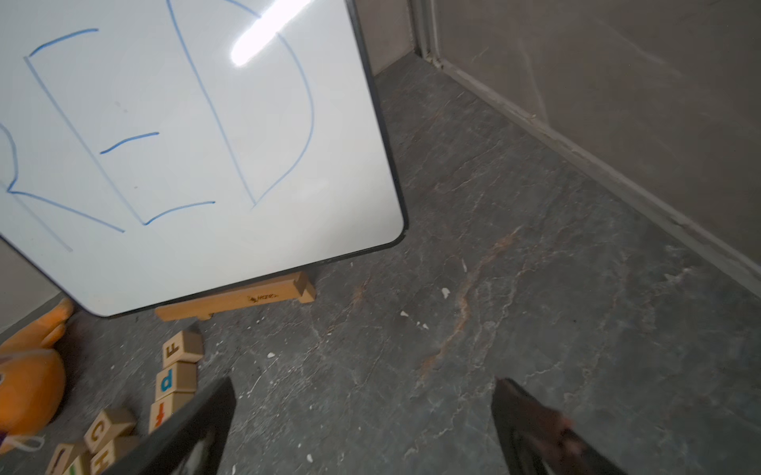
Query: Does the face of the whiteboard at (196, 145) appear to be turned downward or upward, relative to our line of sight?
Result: Downward
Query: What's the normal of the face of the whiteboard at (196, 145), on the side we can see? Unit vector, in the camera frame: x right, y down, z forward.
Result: x=-0.01, y=0.54, z=-0.84
